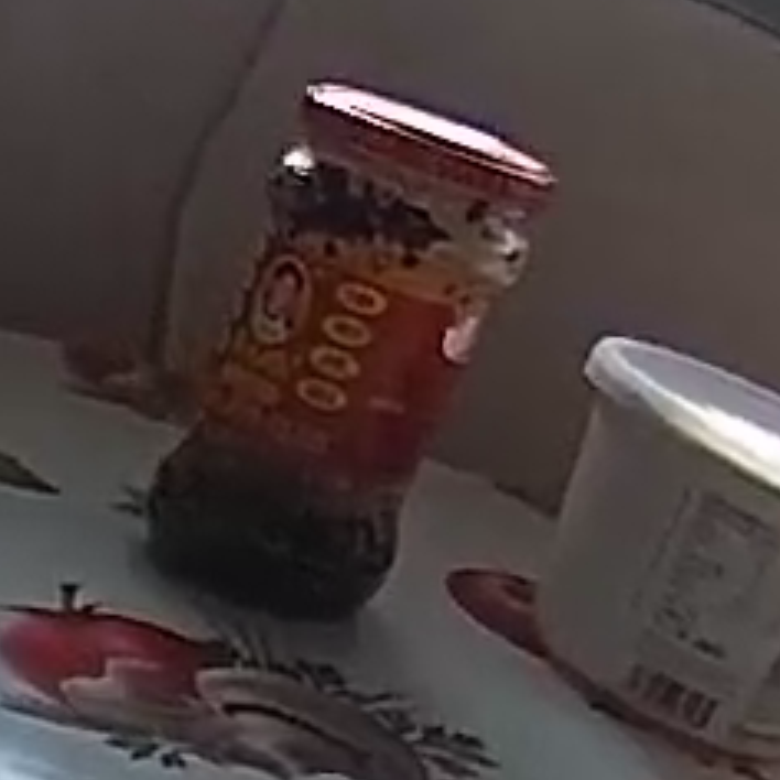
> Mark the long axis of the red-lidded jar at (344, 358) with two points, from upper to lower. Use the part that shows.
(453, 118) and (238, 601)
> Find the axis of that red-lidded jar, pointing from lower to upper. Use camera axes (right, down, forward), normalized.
x=0.39, y=-0.89, z=-0.23
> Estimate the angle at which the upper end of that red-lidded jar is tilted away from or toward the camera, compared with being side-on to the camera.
toward by 13 degrees
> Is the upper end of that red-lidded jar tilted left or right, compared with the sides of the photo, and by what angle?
right by 24 degrees
